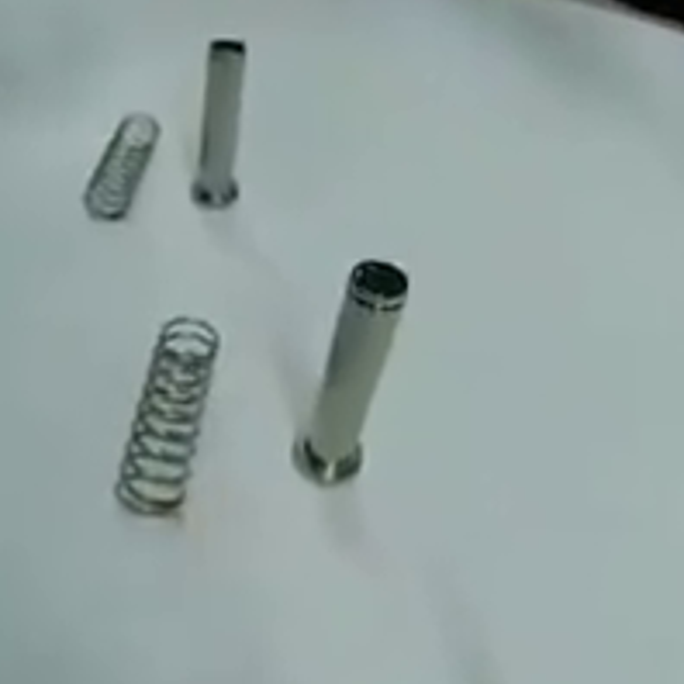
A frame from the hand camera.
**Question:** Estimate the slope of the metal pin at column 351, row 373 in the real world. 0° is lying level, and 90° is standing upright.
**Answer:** 89°

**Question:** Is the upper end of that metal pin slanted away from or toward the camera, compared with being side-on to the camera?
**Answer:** Toward the camera

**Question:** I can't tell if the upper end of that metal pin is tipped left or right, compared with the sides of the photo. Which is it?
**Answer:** Right

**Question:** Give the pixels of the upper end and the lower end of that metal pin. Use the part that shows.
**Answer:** column 384, row 263 and column 318, row 484

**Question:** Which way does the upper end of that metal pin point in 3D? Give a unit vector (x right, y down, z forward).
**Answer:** (0.19, -0.70, -0.69)

